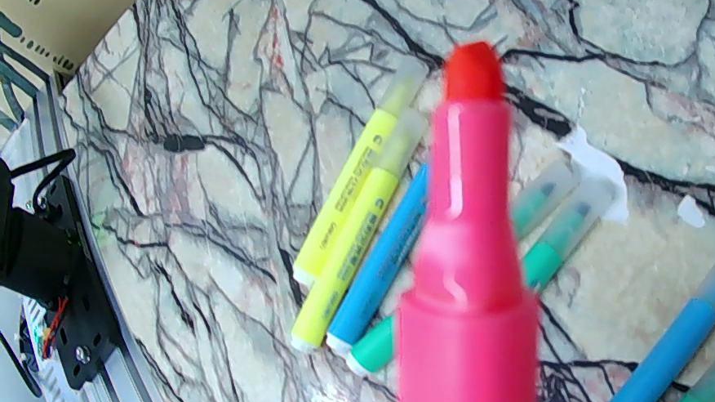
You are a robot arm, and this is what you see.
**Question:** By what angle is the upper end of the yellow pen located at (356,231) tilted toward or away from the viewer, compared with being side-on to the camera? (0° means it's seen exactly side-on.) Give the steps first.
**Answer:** Ends: upper (416,111); lower (301,351)
Axis, lower to upper (right, down, forward): x=0.44, y=-0.88, z=0.19
Result: 8 deg away

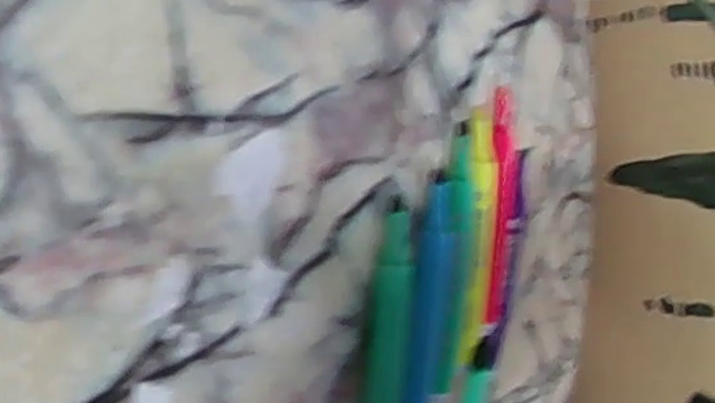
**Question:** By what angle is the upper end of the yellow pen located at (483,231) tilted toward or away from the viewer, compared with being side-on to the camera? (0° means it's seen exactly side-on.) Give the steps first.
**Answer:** Ends: upper (484,108); lower (473,353)
Axis, lower to upper (right, down, forward): x=0.03, y=-1.00, z=0.02
Result: 0 deg

